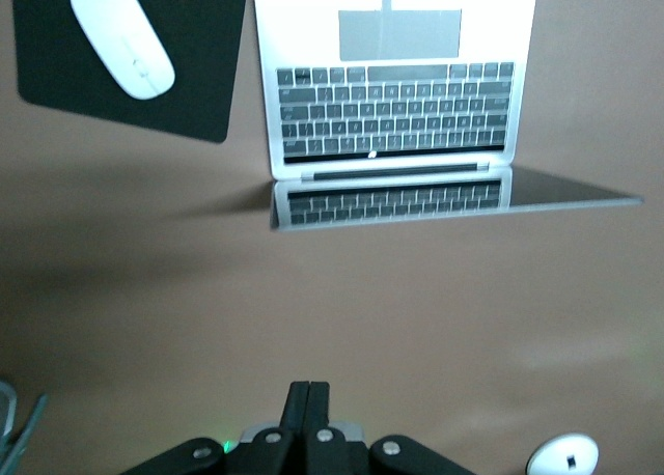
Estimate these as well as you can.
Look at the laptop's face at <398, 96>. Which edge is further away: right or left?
The right edge
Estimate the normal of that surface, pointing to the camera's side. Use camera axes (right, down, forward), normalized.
(0.14, 0.35, -0.93)
